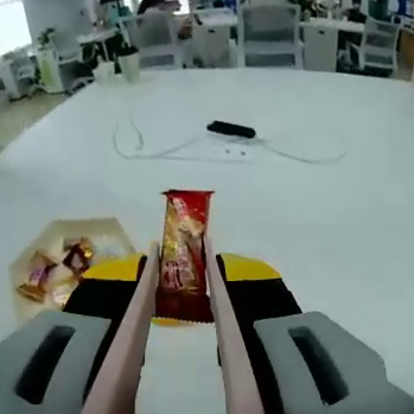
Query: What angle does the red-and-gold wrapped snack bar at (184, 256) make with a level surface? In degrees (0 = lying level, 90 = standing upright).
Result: 3 degrees
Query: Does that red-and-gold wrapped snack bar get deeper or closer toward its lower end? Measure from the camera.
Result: Closer
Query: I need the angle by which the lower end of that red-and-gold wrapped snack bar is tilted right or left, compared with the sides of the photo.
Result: Left by 2 degrees
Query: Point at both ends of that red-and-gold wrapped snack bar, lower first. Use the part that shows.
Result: (181, 322) and (186, 190)
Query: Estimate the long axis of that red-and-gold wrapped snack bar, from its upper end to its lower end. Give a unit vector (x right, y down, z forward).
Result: [0.04, 0.70, -0.72]
